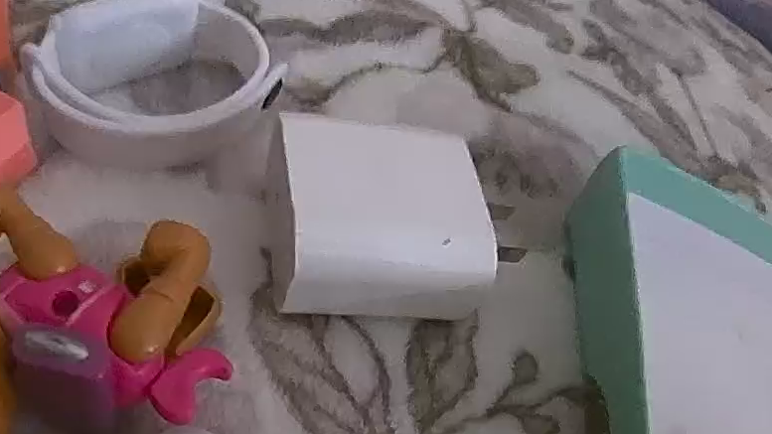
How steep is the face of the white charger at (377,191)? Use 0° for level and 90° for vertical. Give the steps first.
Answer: Normal (right, down, forward): [0.30, -0.60, -0.75]
Up: [0.27, -0.60, -0.75]
Result: 1 degree.
